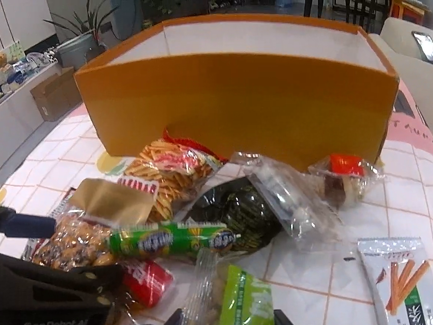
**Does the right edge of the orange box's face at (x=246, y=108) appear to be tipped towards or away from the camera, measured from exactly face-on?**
towards the camera

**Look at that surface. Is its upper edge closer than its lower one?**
yes

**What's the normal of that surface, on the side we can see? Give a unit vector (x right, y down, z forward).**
[-0.28, 0.63, -0.73]

